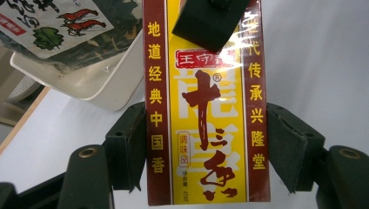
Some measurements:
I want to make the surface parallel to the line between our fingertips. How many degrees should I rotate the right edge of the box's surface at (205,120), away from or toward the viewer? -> Turn it away from the viewer by 2°.
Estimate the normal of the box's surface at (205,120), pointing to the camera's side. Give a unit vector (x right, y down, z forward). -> (-0.03, 0.01, -1.00)
